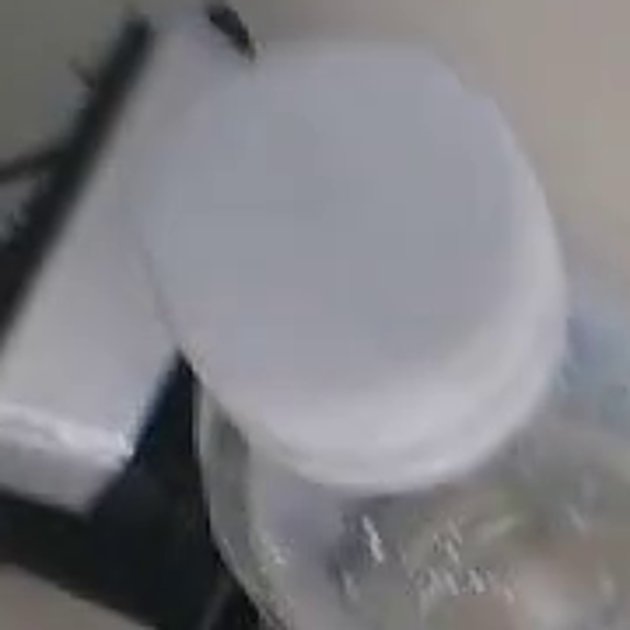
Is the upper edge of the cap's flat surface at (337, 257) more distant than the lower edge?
Yes.
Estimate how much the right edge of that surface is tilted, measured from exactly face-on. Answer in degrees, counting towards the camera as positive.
13
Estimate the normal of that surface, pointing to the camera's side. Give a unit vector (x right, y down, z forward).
[-0.23, -0.28, -0.93]
